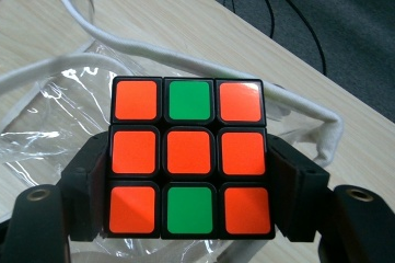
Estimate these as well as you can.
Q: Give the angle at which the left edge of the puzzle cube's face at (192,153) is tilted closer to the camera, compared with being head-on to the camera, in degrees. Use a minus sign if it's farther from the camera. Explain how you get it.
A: Normal (right, down, forward): (0.16, -0.23, -0.96)
Result: 8
